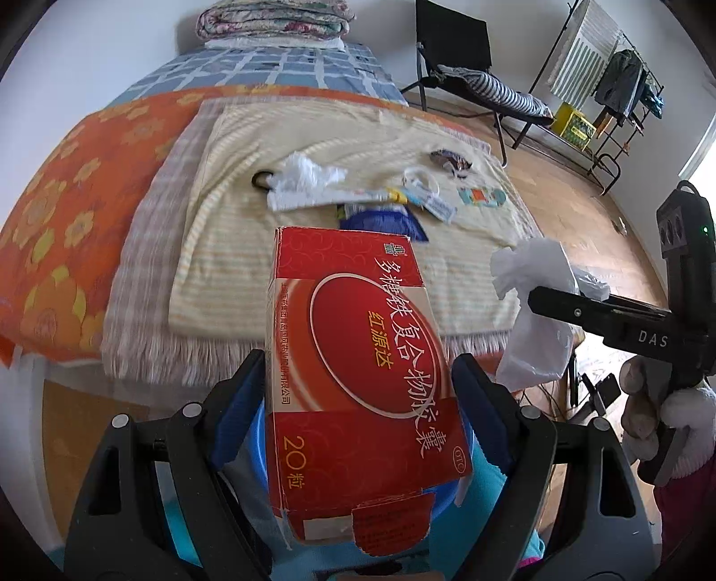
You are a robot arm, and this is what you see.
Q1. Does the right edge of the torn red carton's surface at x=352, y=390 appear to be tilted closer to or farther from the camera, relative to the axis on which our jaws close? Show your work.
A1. Normal (right, down, forward): x=0.25, y=-0.58, z=-0.78
Line between the fingertips: x=1.00, y=0.01, z=0.01
Result: Farther

